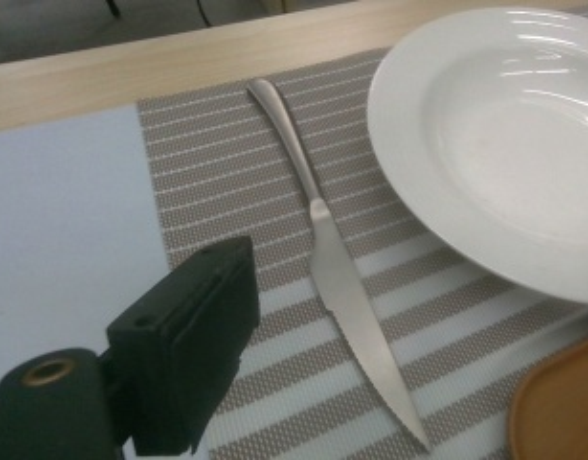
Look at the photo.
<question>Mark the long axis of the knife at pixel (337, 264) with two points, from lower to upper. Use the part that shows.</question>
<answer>(411, 458) and (266, 75)</answer>
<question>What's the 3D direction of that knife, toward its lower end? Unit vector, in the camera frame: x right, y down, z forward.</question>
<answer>[0.27, 0.82, -0.51]</answer>
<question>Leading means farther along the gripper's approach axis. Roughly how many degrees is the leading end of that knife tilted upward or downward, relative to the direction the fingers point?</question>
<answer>Up by 44 deg</answer>
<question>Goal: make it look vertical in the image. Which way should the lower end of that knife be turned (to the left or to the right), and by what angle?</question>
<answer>Turn it left by 21 deg</answer>
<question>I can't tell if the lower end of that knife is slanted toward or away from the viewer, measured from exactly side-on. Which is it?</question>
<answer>Toward</answer>
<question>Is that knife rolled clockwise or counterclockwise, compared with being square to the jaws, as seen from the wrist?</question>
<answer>CCW</answer>
